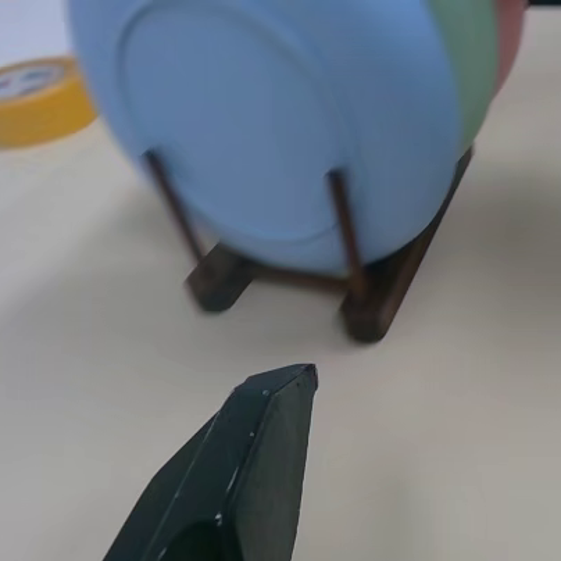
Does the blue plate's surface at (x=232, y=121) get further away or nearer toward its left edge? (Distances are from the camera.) Further away
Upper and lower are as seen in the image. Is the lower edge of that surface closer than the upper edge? Nope
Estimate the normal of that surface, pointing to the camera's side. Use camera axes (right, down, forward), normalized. (-0.43, 0.67, -0.60)
